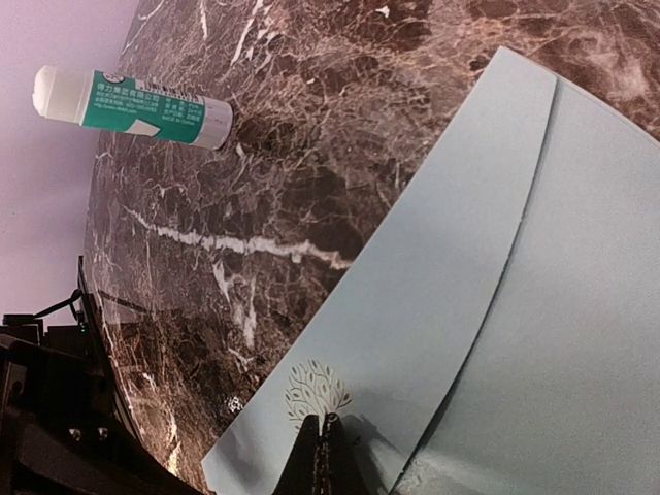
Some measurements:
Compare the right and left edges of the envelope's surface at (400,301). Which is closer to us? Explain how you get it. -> Normal (right, down, forward): x=-0.70, y=-0.06, z=-0.71
Result: Right.
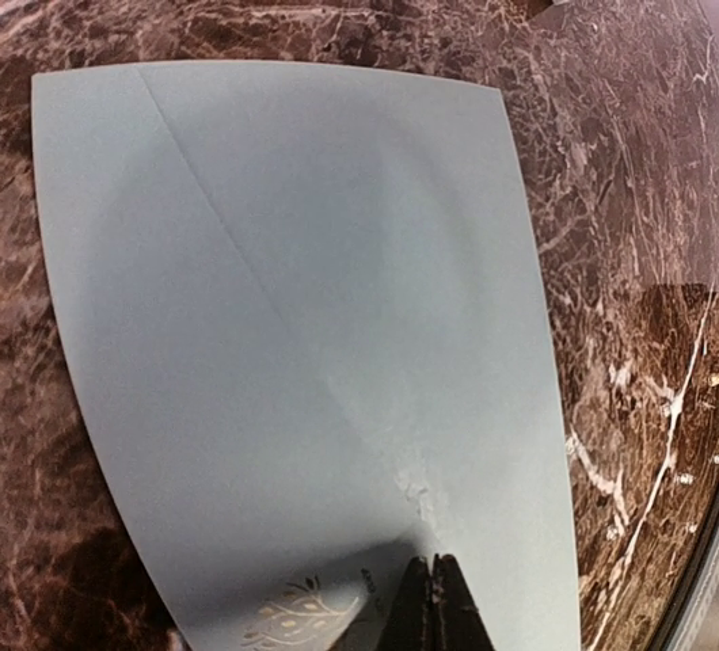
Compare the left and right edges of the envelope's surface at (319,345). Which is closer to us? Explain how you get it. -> Normal (right, down, forward): x=0.53, y=-0.02, z=-0.85
Result: Left.
